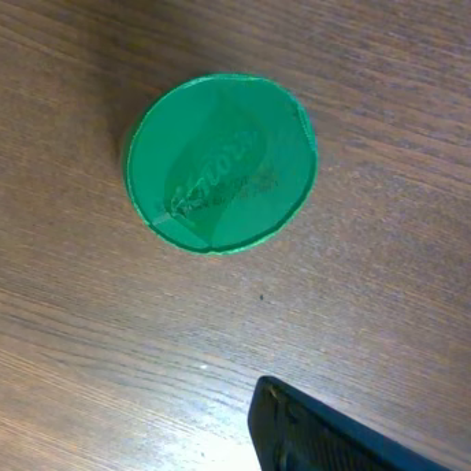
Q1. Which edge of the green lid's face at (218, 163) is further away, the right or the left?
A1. right

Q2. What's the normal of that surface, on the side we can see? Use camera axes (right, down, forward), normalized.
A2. (0.24, 0.25, -0.94)

